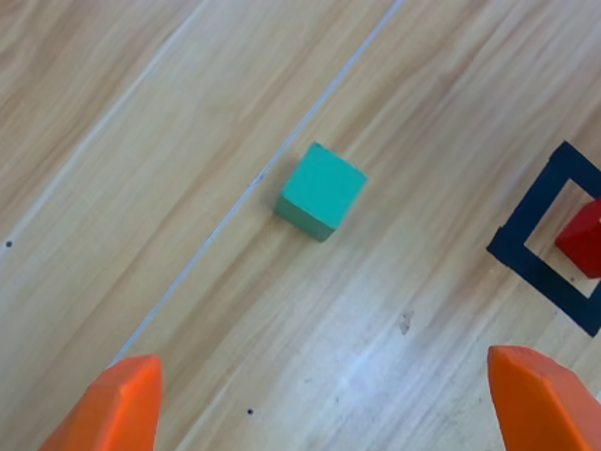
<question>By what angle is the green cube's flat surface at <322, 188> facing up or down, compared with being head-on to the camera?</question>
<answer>17 deg up</answer>
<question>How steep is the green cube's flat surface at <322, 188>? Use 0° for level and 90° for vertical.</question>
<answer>0 deg</answer>
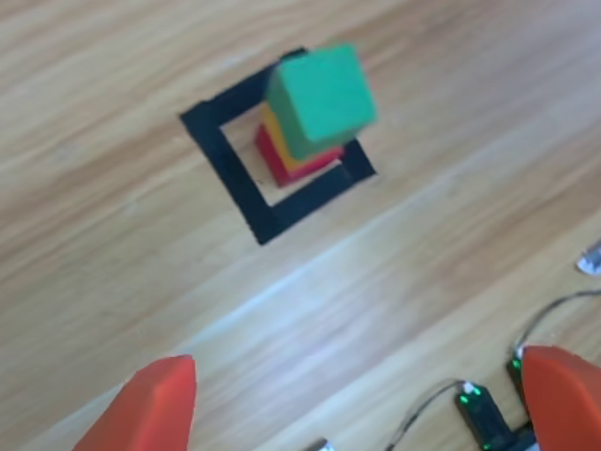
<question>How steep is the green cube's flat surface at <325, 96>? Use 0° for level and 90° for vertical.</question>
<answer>3 deg</answer>
